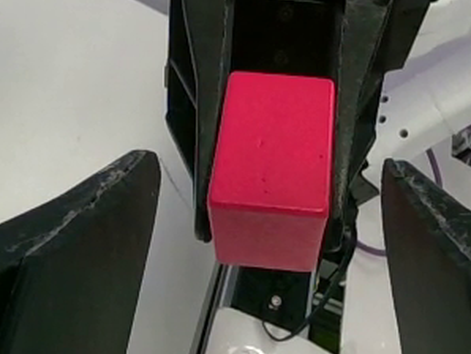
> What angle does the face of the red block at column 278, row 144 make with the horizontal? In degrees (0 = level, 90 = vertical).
31°.
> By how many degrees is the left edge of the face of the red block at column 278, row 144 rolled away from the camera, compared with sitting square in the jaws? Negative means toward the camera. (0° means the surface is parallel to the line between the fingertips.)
-2
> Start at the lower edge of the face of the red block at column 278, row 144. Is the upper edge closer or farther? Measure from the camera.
Farther.
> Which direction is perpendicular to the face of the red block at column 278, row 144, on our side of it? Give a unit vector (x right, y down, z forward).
x=-0.04, y=-0.37, z=-0.93
